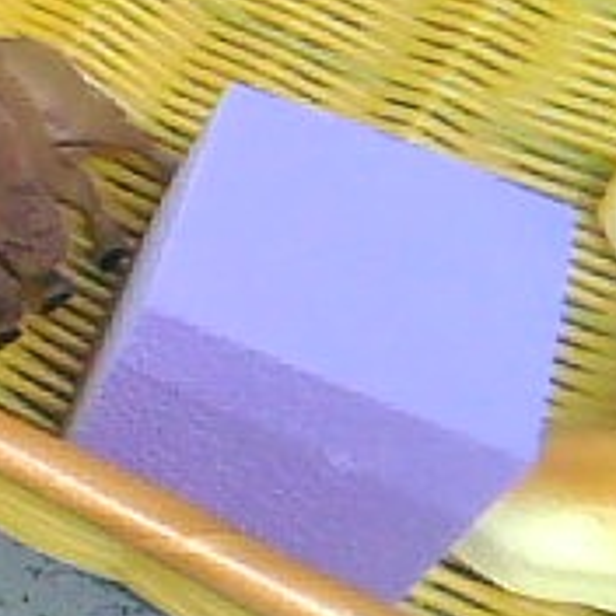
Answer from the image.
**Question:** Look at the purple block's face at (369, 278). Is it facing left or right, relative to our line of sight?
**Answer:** Right.

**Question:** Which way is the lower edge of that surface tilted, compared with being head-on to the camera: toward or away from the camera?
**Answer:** Toward.

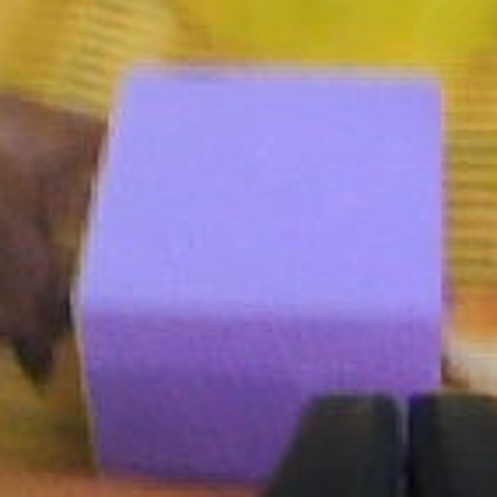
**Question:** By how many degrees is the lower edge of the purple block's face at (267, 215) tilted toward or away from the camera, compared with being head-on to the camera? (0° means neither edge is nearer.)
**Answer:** 44° toward.

